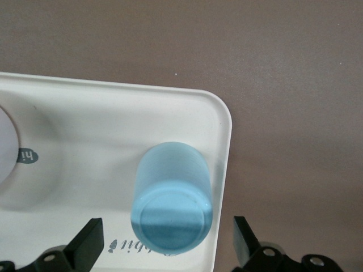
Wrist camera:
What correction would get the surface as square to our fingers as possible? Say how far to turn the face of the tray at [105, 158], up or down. Turn it 5 degrees up
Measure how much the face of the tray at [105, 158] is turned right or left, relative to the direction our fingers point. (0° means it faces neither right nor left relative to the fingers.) 3 degrees right
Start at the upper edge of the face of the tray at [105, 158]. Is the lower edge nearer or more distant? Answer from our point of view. More distant
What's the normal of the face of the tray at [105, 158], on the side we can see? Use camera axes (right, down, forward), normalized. [0.04, 0.17, -0.98]
